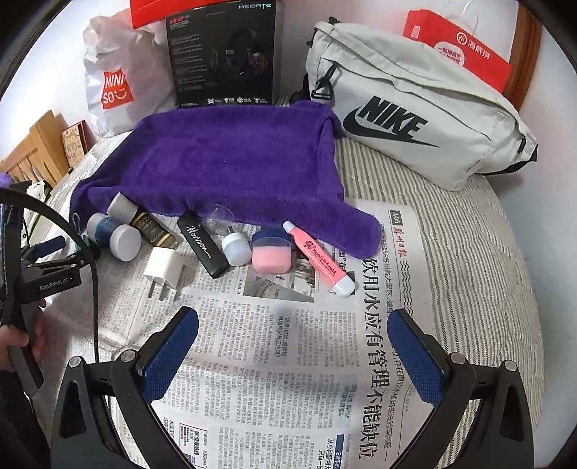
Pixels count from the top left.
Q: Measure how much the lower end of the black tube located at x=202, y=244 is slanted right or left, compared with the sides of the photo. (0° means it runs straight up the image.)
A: 33° right
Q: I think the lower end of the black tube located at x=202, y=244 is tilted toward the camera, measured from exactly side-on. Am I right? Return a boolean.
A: True
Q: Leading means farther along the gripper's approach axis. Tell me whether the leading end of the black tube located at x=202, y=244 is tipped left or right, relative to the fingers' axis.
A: Left
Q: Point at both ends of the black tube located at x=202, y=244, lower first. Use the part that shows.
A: x=223, y=274 and x=183, y=213
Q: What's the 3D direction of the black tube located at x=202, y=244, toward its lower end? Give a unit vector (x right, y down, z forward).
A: [0.64, 0.65, -0.41]
